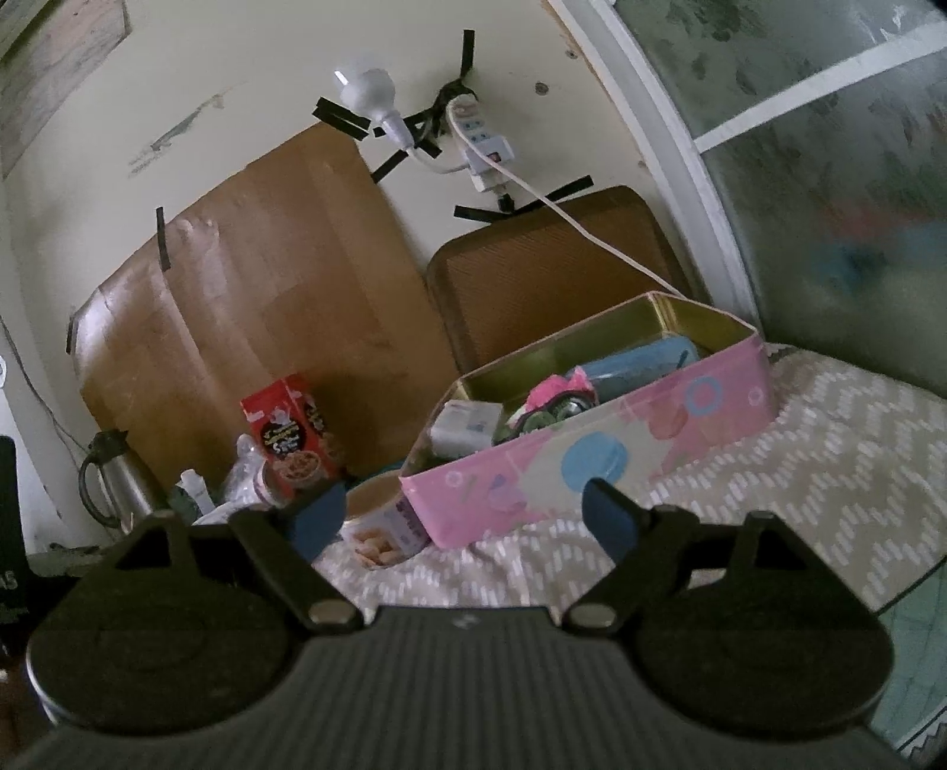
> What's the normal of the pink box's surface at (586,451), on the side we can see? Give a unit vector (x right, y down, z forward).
x=-0.13, y=0.27, z=-0.95
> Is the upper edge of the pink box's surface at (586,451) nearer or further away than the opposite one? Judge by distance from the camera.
nearer
